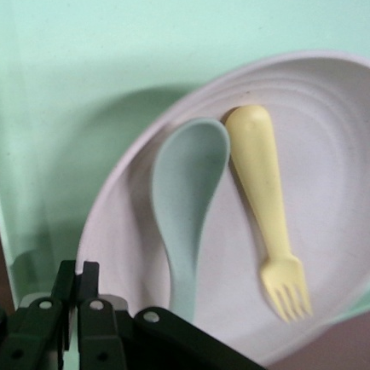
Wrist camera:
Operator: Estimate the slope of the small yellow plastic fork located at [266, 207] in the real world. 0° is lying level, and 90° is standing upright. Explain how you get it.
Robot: Ends: upper [242, 106]; lower [293, 320]
Axis, lower to upper (right, down, forward): [-0.27, -0.83, -0.49]
Up: [0.51, 0.21, -0.84]
Result: 5 degrees
